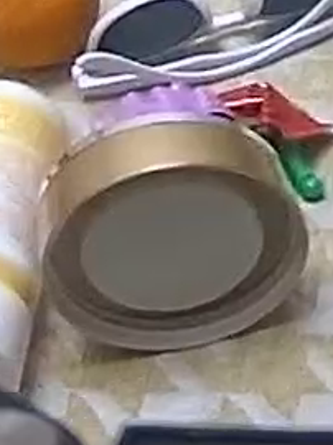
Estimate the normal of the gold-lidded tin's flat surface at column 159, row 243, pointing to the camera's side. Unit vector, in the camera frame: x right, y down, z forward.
[0.20, 0.71, -0.68]
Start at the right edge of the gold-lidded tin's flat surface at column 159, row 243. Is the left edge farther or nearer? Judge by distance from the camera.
Nearer.
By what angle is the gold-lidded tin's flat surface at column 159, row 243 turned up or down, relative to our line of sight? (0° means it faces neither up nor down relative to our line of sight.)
Down by 47 degrees.
